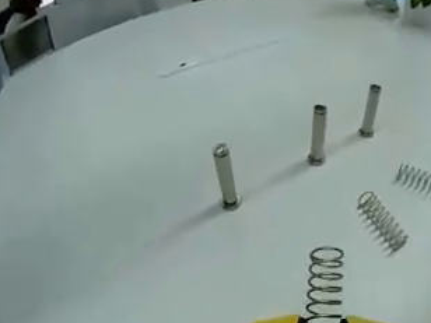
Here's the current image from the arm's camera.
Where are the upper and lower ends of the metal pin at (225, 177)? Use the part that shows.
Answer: (219, 144) and (233, 210)
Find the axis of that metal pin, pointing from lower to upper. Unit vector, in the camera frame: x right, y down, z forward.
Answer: (-0.17, -0.75, -0.64)
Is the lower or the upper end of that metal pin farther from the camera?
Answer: Lower
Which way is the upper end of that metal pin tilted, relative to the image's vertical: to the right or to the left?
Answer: Left
